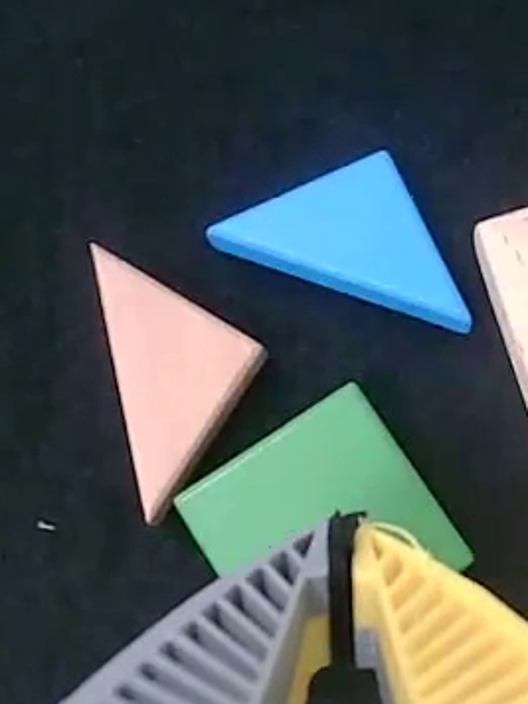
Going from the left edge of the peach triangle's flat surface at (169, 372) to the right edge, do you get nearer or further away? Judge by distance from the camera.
Nearer.

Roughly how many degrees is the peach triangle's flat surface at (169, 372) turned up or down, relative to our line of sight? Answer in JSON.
{"direction": "up", "degrees": 10}

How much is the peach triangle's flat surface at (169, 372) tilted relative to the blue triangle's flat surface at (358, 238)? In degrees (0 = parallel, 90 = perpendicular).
2 deg.

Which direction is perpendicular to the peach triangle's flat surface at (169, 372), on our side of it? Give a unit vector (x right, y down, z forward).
(-0.17, -0.20, -0.97)

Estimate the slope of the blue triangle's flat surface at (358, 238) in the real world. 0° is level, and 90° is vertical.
2 deg.

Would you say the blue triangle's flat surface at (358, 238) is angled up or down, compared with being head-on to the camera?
Up.

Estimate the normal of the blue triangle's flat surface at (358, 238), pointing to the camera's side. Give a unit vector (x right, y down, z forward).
(-0.21, -0.20, -0.96)

